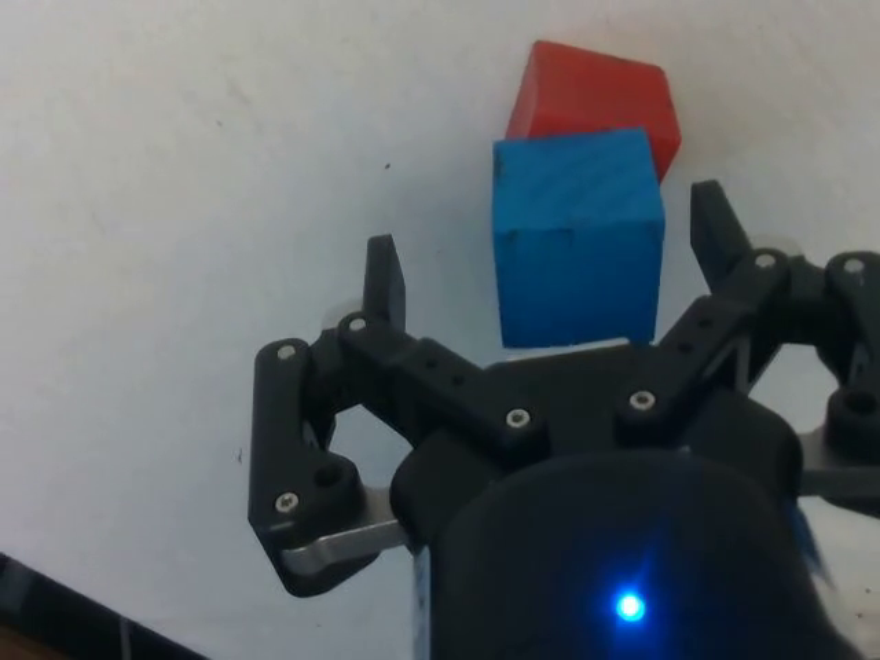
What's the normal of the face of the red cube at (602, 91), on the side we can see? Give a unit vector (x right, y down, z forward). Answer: [0.18, -0.70, -0.69]
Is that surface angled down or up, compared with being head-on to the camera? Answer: up
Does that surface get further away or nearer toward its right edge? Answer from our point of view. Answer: further away
